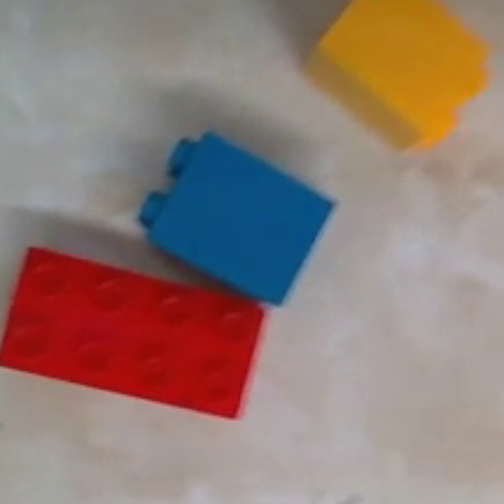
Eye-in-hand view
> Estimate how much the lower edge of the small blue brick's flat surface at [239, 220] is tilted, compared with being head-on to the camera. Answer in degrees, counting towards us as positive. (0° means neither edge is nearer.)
5
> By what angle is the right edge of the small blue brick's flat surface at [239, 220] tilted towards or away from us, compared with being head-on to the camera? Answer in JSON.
{"direction": "away", "degrees": 4}
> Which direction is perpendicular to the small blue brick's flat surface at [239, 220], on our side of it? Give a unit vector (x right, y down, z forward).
x=0.08, y=-0.05, z=-1.00
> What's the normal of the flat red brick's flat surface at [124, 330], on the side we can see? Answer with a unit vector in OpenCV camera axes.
x=0.11, y=-0.02, z=-0.99
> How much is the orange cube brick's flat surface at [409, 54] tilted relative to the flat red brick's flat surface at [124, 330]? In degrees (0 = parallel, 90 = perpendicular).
2 degrees.
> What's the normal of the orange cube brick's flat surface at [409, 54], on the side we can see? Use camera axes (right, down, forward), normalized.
x=0.07, y=-0.03, z=-1.00
